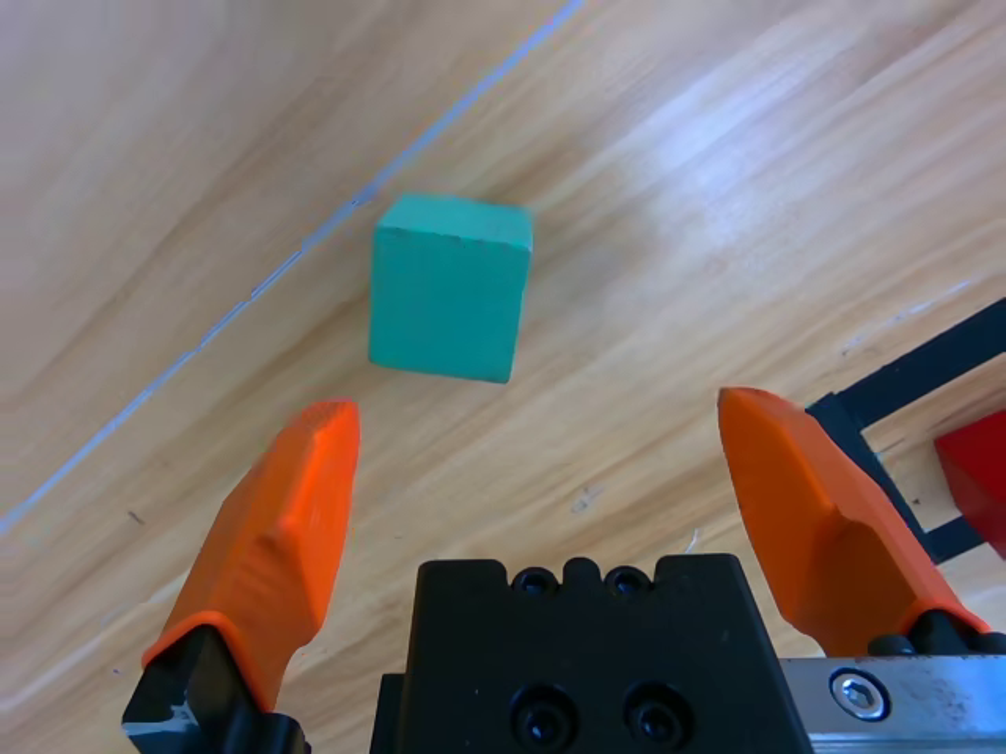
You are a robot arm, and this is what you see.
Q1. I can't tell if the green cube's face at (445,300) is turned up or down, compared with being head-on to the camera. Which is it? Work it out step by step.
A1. Normal (right, down, forward): [-0.04, 0.46, -0.89]
Result: Down

